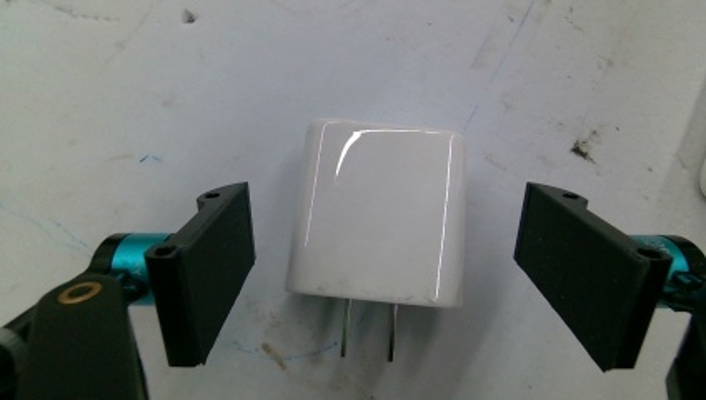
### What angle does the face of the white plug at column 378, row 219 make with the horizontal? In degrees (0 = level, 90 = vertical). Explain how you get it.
Normal (right, down, forward): (0.02, -0.23, -0.97)
Up: (0.03, -0.26, -0.97)
Result: 2 degrees.

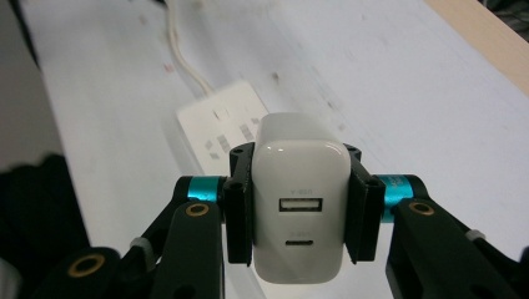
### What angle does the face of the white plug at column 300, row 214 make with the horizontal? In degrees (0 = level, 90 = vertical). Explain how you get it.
Normal (right, down, forward): (-0.01, 0.26, -0.97)
Up: (-0.10, -0.44, -0.89)
Result: 41 degrees.

